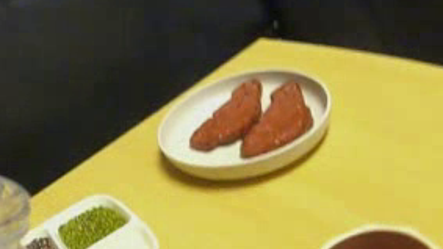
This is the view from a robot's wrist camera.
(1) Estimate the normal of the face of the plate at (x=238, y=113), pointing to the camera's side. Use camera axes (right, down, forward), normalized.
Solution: (-0.24, -0.84, -0.48)
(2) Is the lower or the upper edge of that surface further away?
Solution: The upper edge.
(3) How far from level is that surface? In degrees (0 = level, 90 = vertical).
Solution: 5 degrees.
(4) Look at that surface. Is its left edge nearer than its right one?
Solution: No.
